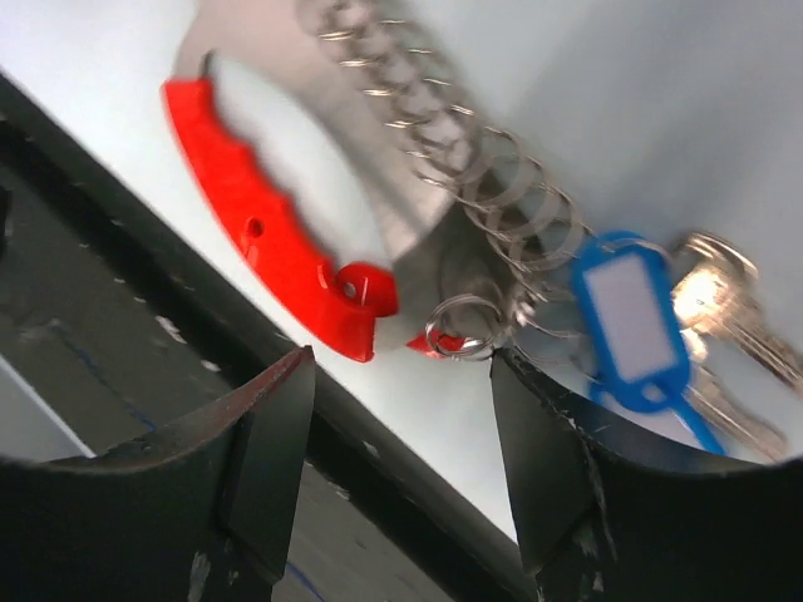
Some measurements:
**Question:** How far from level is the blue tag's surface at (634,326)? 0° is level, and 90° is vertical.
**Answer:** 10°.

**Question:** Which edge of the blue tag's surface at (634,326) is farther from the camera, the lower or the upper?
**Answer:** Lower.

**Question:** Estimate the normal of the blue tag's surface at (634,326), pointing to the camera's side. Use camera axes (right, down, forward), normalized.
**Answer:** x=-0.31, y=0.20, z=-0.93

